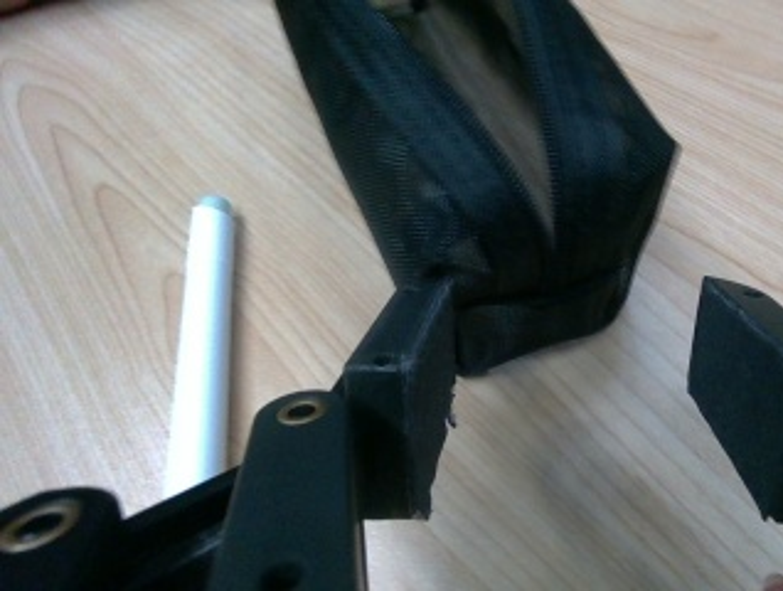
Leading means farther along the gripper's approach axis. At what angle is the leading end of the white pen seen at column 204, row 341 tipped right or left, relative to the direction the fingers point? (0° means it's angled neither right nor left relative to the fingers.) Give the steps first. Ends: upper column 214, row 197; lower column 194, row 493
Axis, lower to upper (right, down, forward): x=-0.13, y=-0.80, z=0.58
Fingers: x=0.22, y=-0.31, z=0.93
Result: Left by 19°.
